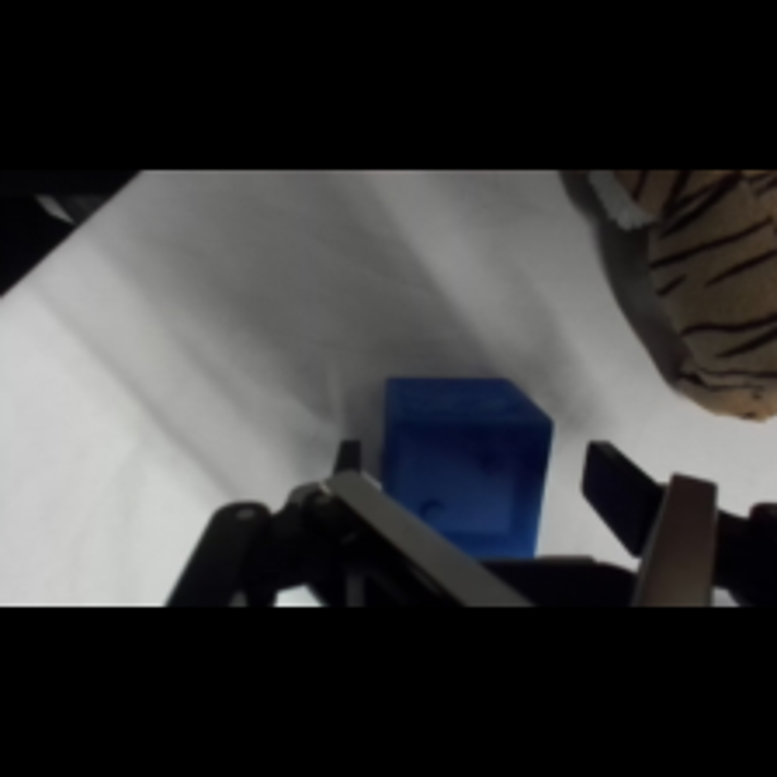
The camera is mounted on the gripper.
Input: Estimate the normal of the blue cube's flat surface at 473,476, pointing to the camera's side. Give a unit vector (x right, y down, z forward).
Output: x=0.02, y=0.27, z=-0.96
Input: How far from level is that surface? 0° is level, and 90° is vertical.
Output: 1 degree.
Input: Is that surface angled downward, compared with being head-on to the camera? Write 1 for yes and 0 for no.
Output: 1
